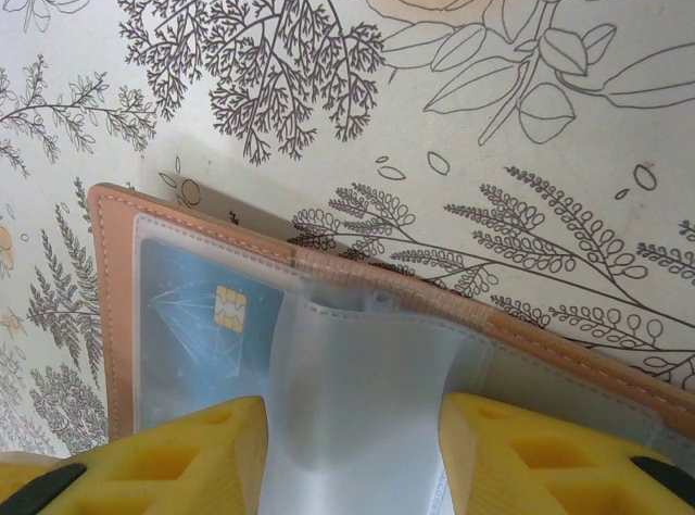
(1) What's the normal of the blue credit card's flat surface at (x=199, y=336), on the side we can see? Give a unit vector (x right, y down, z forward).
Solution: [-0.36, 0.34, -0.87]
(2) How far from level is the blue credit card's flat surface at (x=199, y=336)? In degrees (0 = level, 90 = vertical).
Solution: 9°
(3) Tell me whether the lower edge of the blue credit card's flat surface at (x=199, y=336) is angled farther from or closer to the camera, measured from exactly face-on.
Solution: farther
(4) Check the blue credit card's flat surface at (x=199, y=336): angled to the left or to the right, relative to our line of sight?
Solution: left
